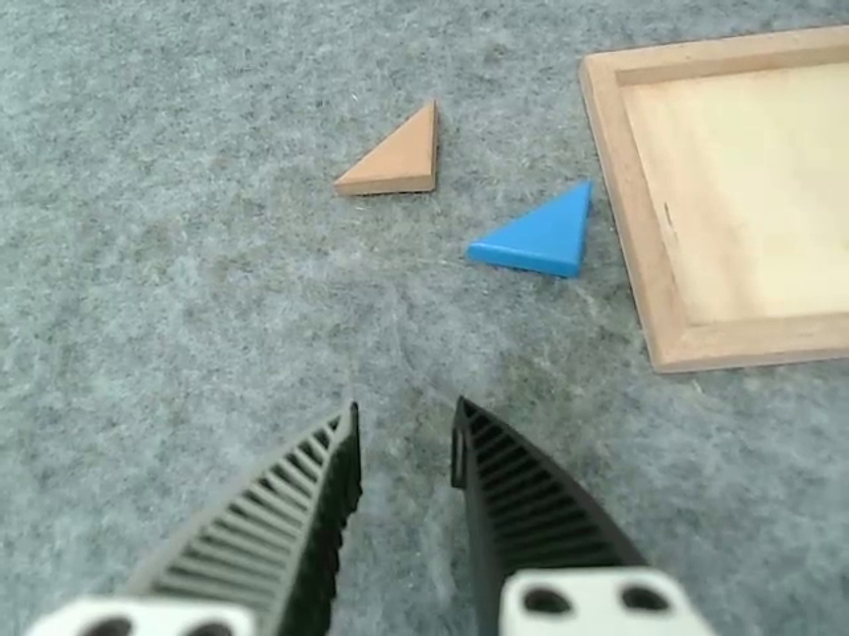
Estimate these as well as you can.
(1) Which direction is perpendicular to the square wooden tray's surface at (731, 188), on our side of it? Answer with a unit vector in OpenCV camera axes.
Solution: x=-0.08, y=-0.44, z=-0.90
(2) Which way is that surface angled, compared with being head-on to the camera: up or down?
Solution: up
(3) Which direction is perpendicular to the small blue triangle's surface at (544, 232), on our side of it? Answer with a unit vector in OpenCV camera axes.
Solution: x=-0.09, y=-0.45, z=-0.89
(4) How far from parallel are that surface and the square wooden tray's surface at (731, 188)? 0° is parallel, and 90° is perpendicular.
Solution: 1 degree
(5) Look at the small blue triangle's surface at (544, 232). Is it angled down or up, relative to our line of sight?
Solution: up
